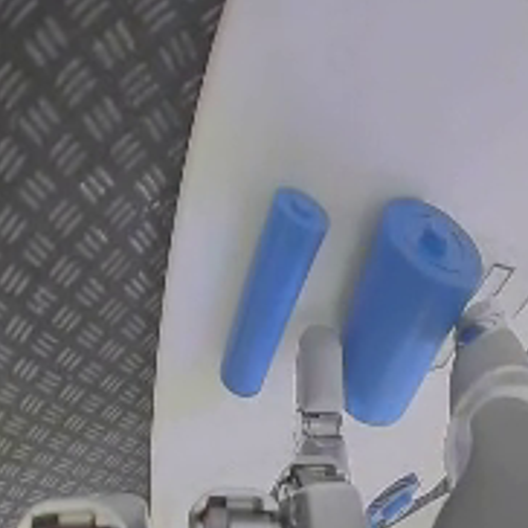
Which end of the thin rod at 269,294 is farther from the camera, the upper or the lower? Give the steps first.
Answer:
Ends: upper 307,194; lower 236,394
Axis, lower to upper (right, down, forward): [0.34, -0.80, -0.49]
Result: Lower
